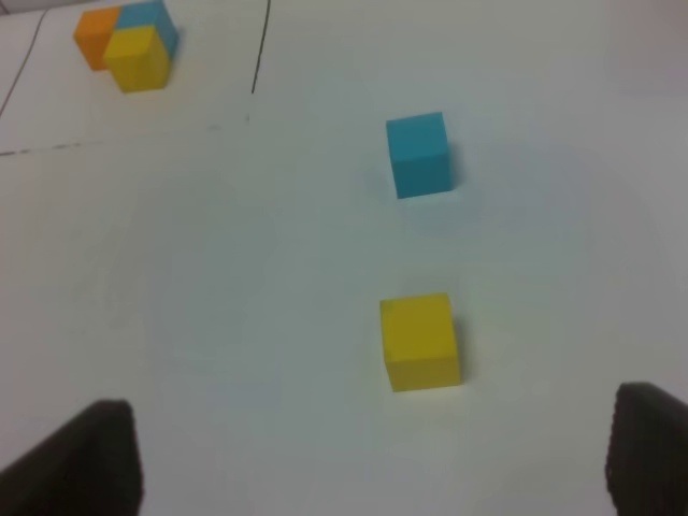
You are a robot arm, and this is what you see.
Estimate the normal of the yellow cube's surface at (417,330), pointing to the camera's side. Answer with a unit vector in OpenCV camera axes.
(-0.18, -0.56, -0.81)
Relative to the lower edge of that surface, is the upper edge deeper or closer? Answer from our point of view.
deeper
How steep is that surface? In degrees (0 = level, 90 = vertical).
3 deg
